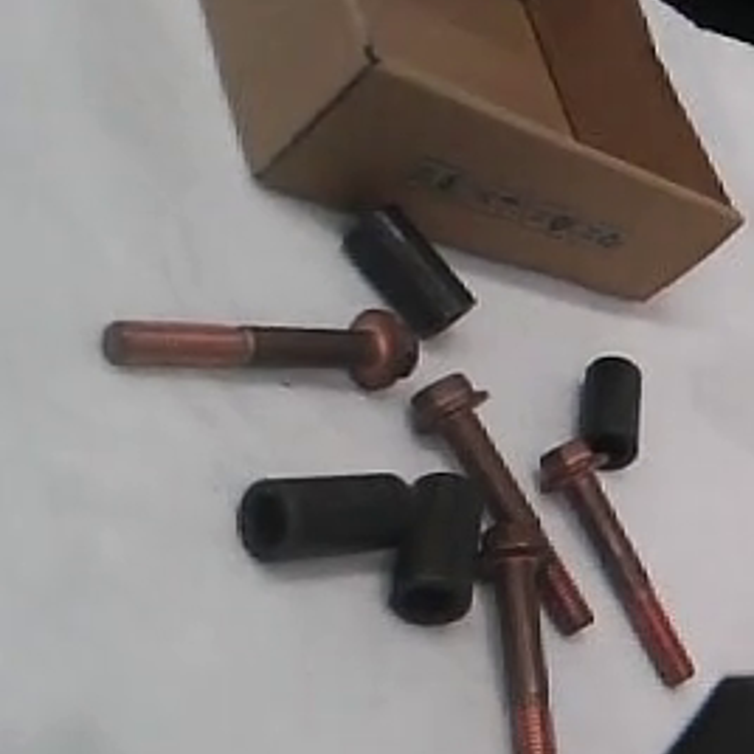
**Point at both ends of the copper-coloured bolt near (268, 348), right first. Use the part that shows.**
(417, 351) and (105, 344)

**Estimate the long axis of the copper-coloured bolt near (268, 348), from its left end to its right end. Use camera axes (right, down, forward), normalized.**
[0.75, 0.00, 0.66]

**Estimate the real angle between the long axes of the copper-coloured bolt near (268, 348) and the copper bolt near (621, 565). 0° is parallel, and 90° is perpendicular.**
81 deg

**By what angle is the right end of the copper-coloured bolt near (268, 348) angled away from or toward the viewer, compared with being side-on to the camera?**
Away by 38 deg

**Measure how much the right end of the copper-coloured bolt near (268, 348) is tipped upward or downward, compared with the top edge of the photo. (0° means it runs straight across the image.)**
Down by 1 deg

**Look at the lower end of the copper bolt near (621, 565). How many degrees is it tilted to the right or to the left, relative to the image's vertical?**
Right by 27 deg

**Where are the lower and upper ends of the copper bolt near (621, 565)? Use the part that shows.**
(682, 683) and (561, 448)

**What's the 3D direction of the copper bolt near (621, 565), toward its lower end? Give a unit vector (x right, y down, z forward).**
[0.42, 0.88, -0.23]

